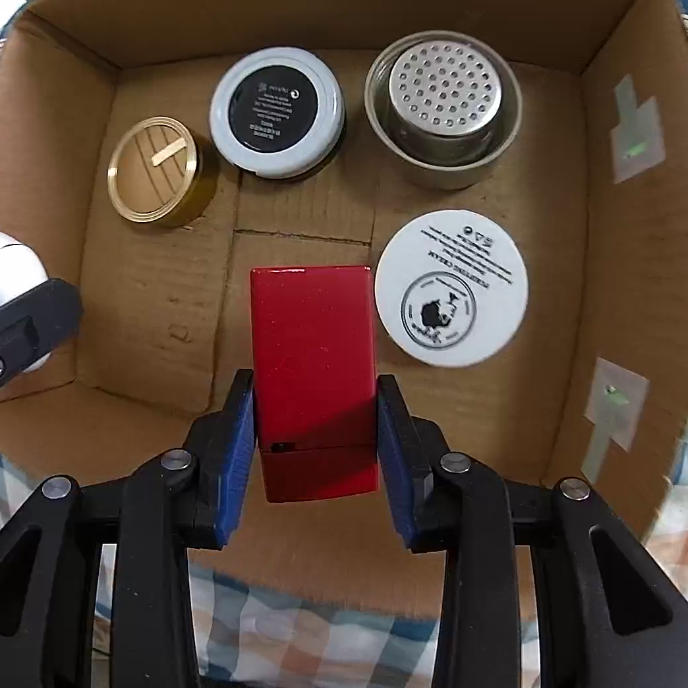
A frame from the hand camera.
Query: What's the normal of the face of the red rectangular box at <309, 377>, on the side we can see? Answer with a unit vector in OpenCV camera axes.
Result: (0.13, 0.14, -0.98)
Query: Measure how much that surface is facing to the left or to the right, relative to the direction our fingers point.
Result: to the right by 3°
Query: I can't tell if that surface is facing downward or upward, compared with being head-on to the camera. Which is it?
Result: downward
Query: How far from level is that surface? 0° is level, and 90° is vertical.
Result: 18°
